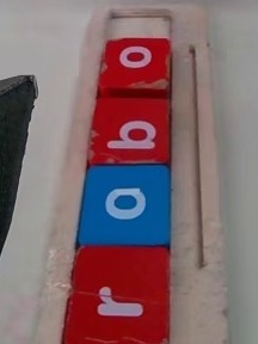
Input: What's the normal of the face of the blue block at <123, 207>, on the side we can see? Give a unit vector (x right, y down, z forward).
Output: (-0.08, -0.51, -0.86)
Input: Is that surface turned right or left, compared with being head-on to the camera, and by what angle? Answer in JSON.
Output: {"direction": "left", "degrees": 6}
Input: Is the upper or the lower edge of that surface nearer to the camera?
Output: Lower.
